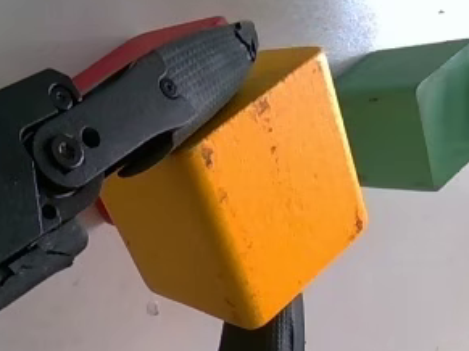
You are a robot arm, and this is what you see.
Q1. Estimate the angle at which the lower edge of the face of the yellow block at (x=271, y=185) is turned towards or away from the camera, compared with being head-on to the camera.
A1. away by 4 degrees

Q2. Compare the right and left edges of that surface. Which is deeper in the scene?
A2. right

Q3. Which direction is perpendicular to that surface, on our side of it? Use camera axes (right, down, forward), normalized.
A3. (0.66, 0.03, -0.75)

